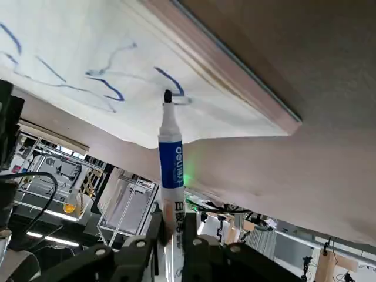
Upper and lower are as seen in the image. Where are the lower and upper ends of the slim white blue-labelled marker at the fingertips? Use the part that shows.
(177, 281) and (167, 90)
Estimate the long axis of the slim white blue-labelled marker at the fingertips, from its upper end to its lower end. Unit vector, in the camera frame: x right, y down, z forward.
[0.04, 0.99, 0.16]
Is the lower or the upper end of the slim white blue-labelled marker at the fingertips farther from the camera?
The lower end.
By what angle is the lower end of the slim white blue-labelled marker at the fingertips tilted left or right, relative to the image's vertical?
Right by 3°.
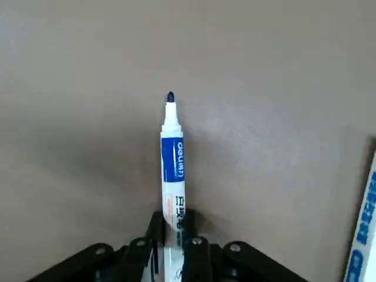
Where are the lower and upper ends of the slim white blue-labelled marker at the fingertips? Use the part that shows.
(175, 281) and (170, 91)
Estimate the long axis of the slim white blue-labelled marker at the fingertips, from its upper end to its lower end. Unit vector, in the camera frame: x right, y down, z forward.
[0.03, 1.00, -0.03]
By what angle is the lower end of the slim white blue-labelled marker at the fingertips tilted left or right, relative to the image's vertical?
Right by 1°.
